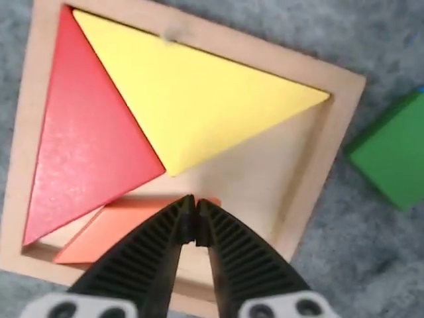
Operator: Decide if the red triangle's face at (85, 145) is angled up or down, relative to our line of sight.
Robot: down
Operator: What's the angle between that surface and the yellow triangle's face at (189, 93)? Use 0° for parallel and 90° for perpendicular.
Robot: 1 degree
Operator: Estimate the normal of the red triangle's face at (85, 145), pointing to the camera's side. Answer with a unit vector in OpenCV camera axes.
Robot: [0.00, 0.27, -0.96]
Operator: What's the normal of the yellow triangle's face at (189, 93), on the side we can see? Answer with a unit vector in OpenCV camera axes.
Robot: [0.02, 0.29, -0.96]
